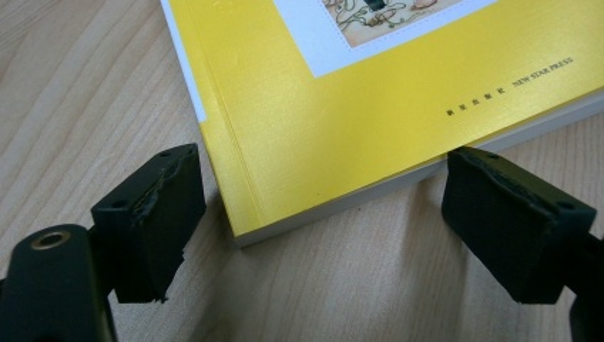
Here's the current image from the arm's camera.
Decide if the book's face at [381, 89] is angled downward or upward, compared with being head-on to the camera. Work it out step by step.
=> Normal (right, down, forward): x=-0.10, y=-0.36, z=-0.93
Result: Up.
